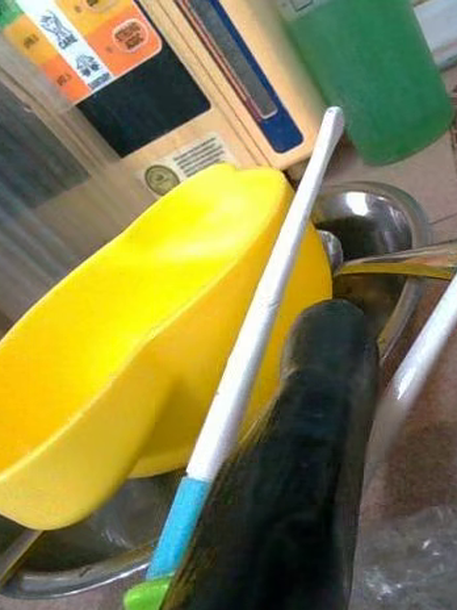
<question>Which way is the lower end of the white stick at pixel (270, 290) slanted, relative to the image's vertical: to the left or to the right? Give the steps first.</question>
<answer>Ends: lower (201, 480); upper (338, 107)
Result: Left</answer>
